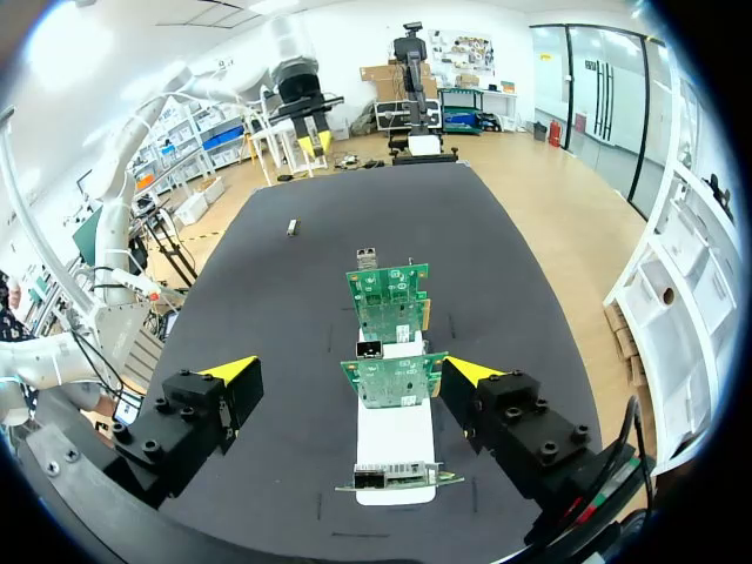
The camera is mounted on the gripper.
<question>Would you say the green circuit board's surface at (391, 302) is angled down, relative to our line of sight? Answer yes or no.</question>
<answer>Yes</answer>
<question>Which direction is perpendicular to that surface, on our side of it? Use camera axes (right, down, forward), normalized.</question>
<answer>x=0.05, y=0.73, z=-0.69</answer>
